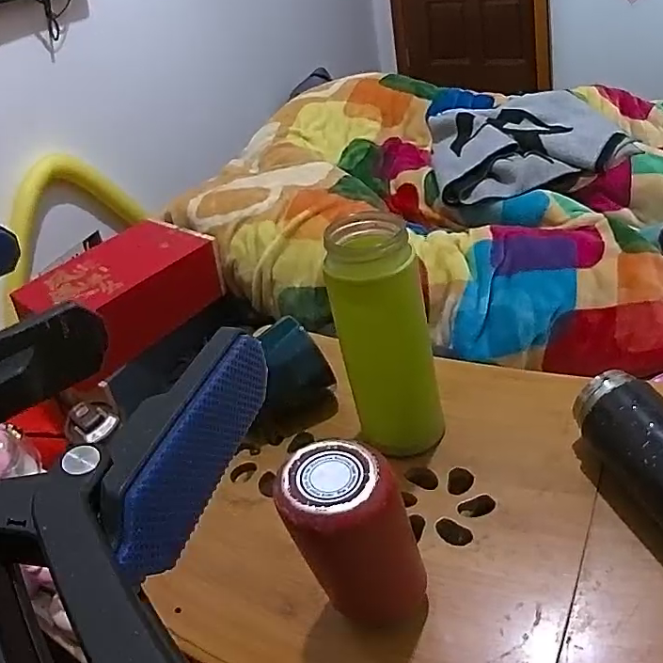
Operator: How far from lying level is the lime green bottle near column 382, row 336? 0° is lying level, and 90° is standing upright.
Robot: 88 degrees
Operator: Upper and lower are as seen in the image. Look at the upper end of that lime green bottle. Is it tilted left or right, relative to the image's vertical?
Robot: Left
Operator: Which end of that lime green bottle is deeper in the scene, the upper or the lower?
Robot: Lower
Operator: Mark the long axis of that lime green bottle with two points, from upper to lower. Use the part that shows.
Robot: column 359, row 213 and column 410, row 458
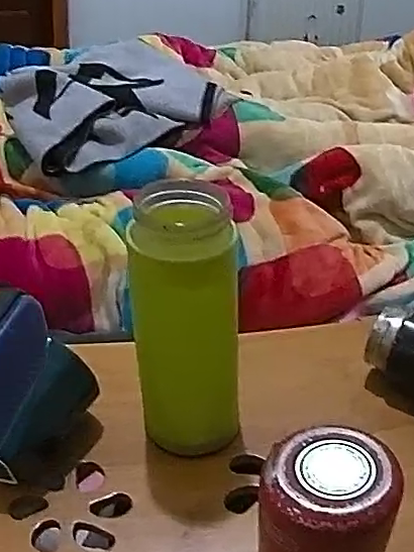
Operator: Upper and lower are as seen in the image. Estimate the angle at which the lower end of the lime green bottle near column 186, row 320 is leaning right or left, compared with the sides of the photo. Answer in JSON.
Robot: {"direction": "right", "degrees": 4}
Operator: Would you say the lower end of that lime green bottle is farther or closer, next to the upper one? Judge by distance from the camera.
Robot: Farther
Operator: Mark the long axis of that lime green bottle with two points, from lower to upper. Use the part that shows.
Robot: column 197, row 457 and column 179, row 182
